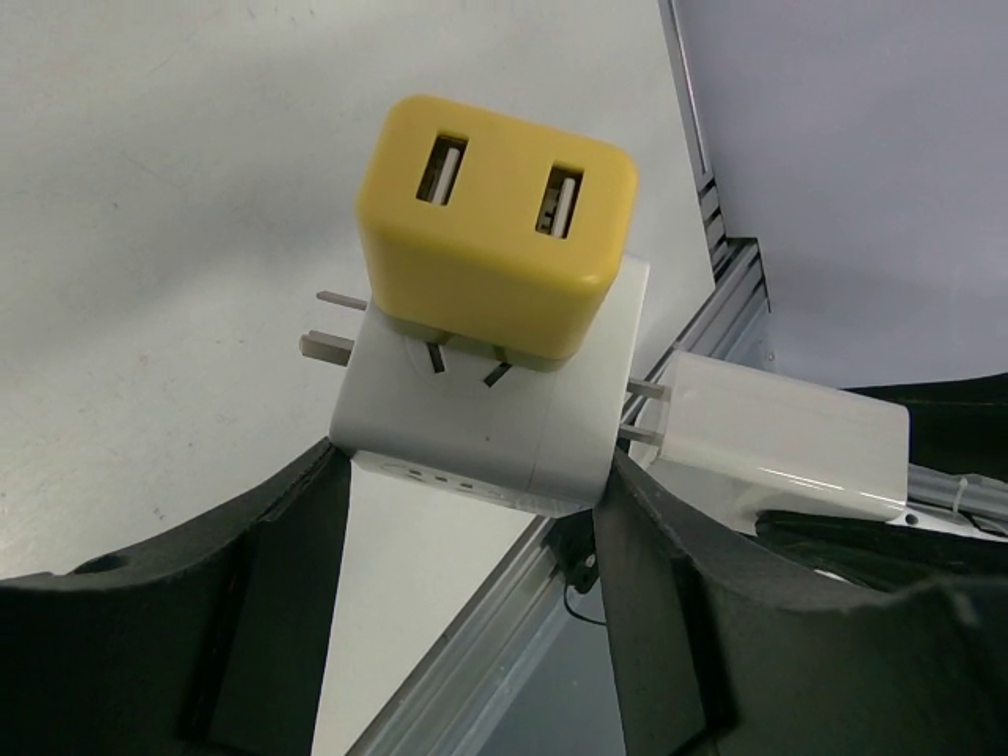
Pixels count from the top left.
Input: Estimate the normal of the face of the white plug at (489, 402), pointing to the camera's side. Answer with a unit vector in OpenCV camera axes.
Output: (0.08, -0.17, -0.98)
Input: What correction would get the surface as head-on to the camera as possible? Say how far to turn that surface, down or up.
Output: Turn it down by 8°
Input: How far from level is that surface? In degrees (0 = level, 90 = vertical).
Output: 45°
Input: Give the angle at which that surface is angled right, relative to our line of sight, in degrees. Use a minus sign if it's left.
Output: 3
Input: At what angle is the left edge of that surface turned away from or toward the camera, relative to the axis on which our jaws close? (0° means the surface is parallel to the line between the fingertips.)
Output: Toward by 5°
